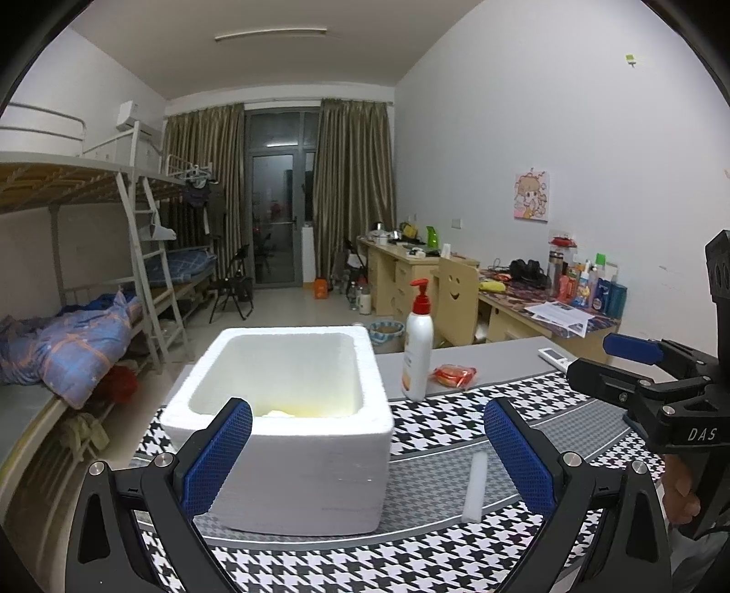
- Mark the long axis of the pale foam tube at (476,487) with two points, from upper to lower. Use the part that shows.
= (481,451) and (469,522)
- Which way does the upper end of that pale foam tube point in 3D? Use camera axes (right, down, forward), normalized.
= x=0.40, y=-0.26, z=0.88
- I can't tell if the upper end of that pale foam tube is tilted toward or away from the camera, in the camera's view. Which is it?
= Away from the camera
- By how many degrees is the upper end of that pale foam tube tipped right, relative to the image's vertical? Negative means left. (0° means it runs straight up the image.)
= 9
